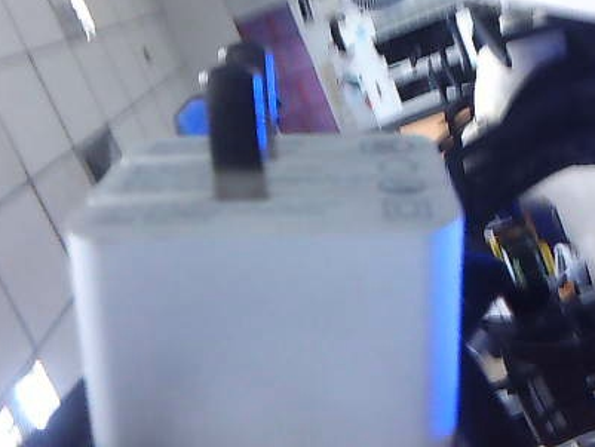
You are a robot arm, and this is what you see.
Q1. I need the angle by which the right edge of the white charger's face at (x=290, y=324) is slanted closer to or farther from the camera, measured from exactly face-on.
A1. 8° closer

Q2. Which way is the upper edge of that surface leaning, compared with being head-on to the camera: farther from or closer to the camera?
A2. closer

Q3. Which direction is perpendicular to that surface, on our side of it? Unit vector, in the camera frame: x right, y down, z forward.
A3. x=-0.12, y=0.27, z=-0.95

